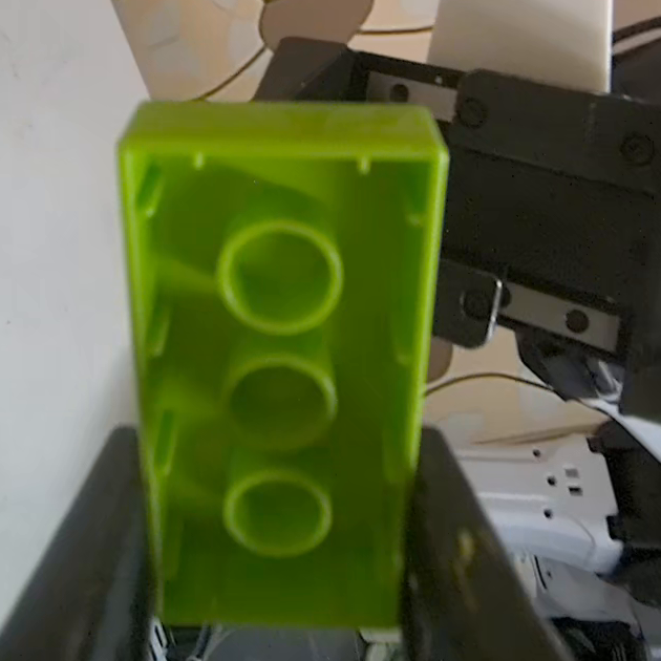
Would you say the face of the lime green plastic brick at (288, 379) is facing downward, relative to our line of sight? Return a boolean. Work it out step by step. Normal (right, down, forward): (0.07, 0.57, -0.82)
Result: True
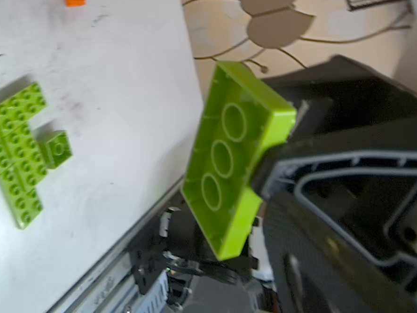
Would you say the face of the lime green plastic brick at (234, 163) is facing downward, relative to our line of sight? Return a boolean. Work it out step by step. Normal (right, down, forward): (-0.81, 0.08, -0.58)
Result: True
